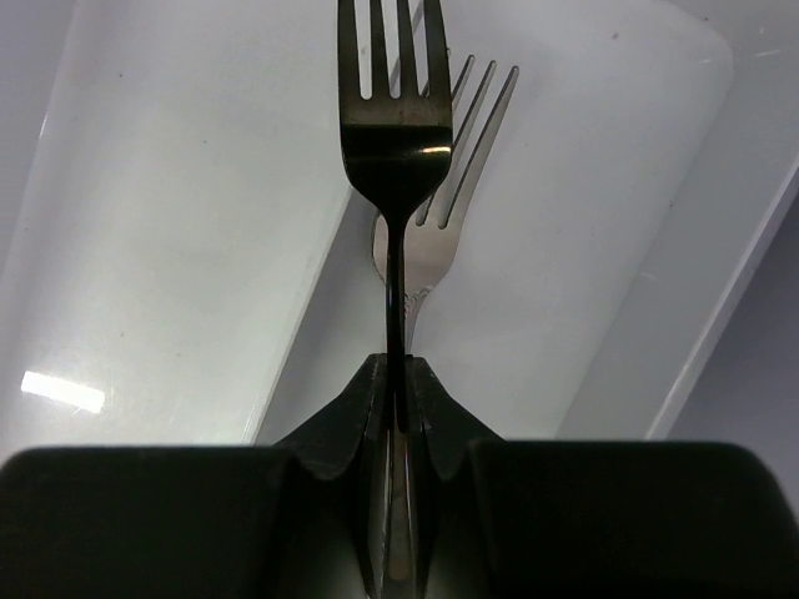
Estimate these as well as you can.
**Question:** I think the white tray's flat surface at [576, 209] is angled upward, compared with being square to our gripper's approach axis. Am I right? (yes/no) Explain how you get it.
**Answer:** Normal (right, down, forward): x=0.14, y=0.25, z=-0.96
Fingers: x=0.00, y=-0.76, z=0.65
Result: Yes.

